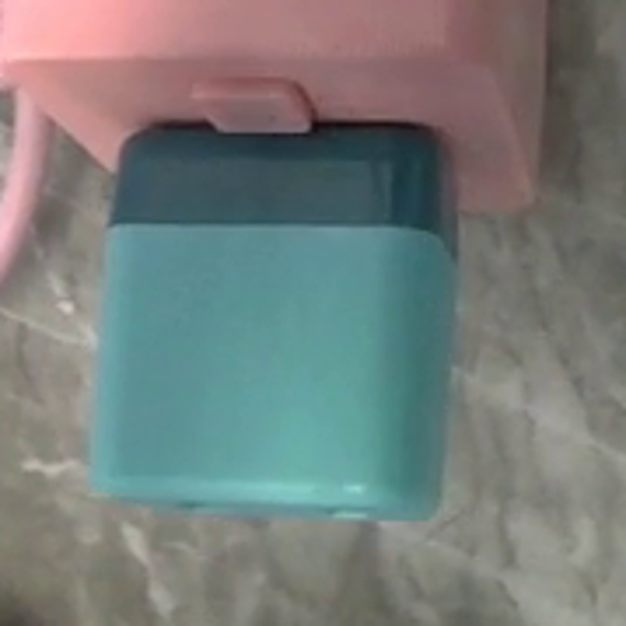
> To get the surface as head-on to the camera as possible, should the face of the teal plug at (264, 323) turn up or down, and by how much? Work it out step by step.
Normal (right, down, forward): x=-0.24, y=-0.09, z=-0.97
Result: Turn it 5° down
